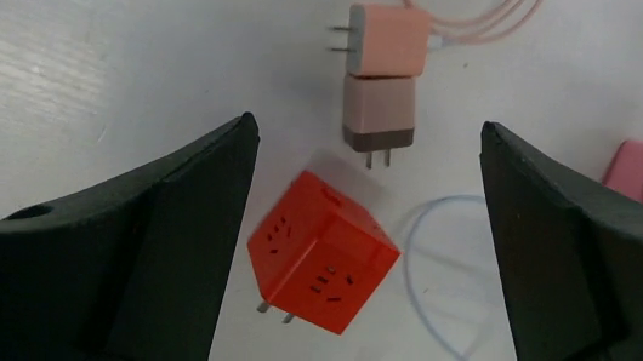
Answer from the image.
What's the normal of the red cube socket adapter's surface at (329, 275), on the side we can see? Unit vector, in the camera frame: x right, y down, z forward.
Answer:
x=0.31, y=0.39, z=-0.87
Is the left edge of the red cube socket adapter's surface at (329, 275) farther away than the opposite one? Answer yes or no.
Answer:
no
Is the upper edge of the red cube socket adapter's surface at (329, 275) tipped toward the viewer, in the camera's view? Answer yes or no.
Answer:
yes
